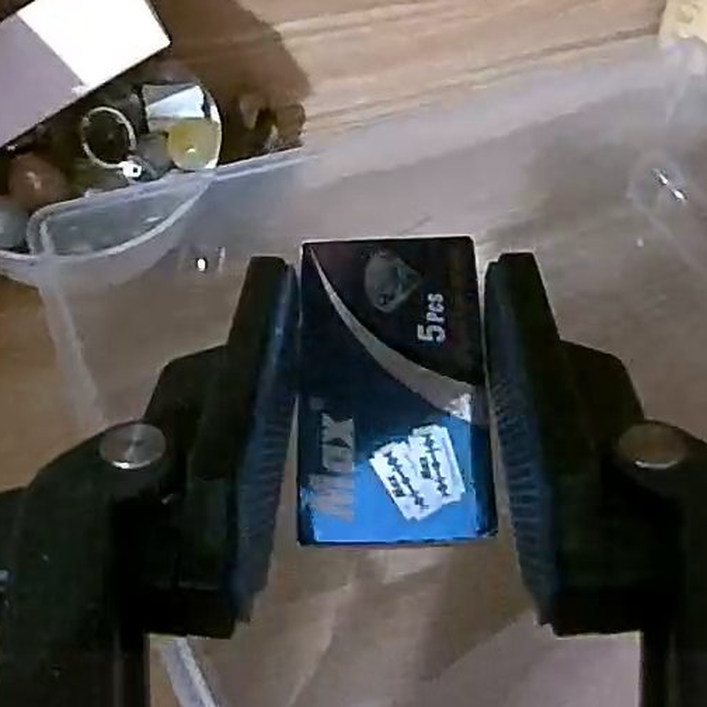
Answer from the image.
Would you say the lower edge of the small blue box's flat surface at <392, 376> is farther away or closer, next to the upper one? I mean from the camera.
Closer
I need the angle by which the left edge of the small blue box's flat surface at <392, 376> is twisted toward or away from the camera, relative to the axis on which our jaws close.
0°
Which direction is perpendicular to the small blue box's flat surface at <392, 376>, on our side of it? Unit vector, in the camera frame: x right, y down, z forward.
x=-0.02, y=-0.36, z=-0.93
